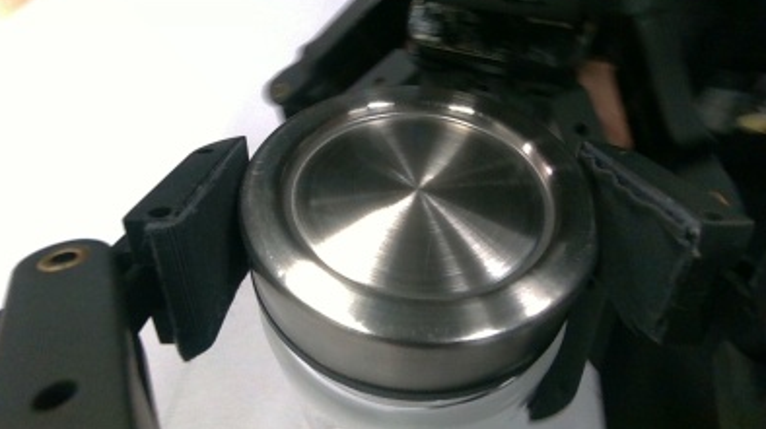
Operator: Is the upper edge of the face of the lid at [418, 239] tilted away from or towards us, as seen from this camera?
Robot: away from us
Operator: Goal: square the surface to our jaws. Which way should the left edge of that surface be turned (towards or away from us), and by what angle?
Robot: 0°
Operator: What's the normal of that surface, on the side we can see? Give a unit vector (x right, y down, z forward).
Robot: x=-0.01, y=-0.56, z=-0.83
